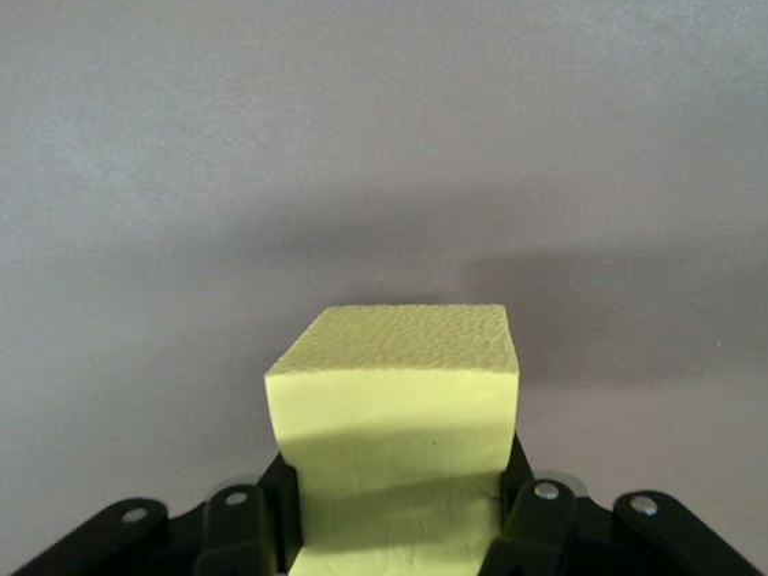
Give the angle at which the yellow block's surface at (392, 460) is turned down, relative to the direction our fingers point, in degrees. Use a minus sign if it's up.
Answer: 6
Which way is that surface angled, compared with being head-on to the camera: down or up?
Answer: down
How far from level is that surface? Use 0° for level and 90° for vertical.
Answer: 5 degrees
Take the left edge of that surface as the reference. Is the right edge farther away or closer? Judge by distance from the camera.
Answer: closer
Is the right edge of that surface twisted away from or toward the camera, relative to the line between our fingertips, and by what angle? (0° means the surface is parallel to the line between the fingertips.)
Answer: 4 degrees toward the camera
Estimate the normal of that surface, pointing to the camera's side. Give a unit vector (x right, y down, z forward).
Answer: x=-0.16, y=0.29, z=-0.94
